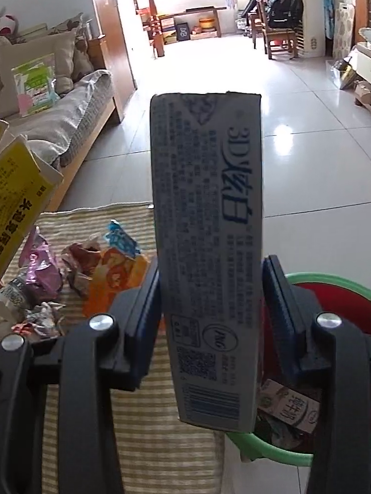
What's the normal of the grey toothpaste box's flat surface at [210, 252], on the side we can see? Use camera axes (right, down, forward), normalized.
x=-0.35, y=0.35, z=-0.87
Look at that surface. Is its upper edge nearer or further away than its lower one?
nearer
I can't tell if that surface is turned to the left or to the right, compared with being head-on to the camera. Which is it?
left
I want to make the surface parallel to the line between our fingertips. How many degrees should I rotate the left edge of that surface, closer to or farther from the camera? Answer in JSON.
{"turn": "closer", "degrees": 15}
